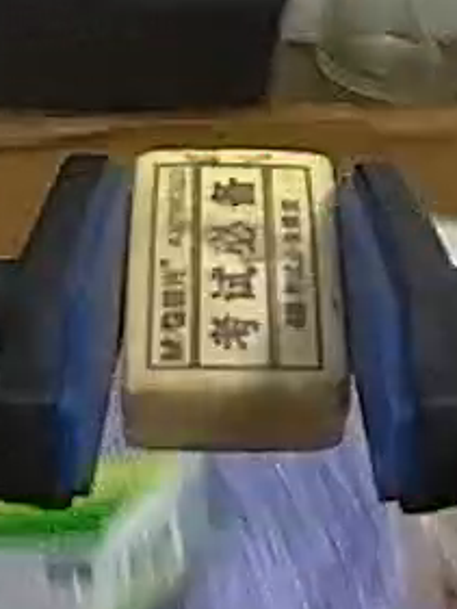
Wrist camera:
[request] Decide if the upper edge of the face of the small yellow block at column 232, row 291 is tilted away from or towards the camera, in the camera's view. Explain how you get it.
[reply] Normal (right, down, forward): x=-0.15, y=-0.60, z=-0.78
Result: away
